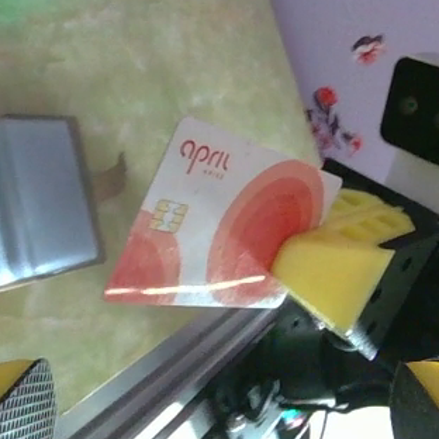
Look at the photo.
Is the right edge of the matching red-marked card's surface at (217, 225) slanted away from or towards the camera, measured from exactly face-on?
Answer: Away from the camera.
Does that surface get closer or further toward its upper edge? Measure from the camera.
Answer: Closer.
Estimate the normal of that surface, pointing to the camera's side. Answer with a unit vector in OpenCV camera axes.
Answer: [0.63, 0.47, -0.62]
